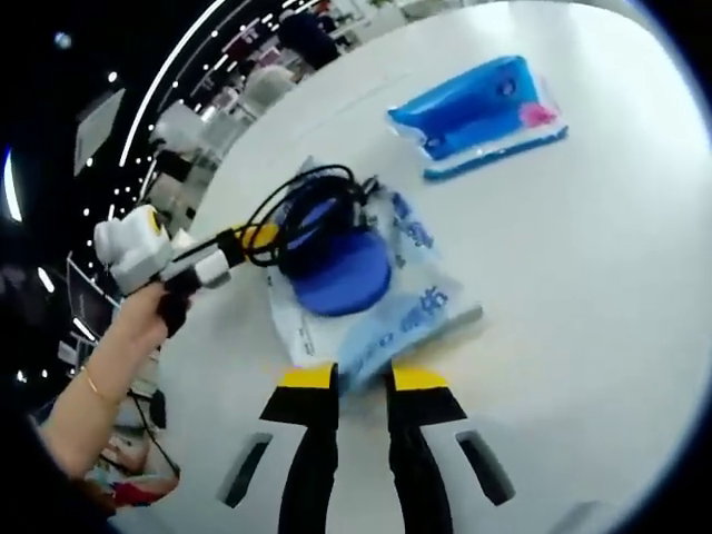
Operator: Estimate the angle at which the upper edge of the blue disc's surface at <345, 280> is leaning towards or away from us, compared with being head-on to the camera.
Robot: away by 22 deg
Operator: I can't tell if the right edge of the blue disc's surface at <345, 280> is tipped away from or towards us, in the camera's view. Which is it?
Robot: towards
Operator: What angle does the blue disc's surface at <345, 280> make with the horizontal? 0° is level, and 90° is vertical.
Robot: 4 deg
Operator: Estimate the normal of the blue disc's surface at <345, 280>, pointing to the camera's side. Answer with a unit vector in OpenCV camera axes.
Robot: x=-0.50, y=-0.37, z=-0.78
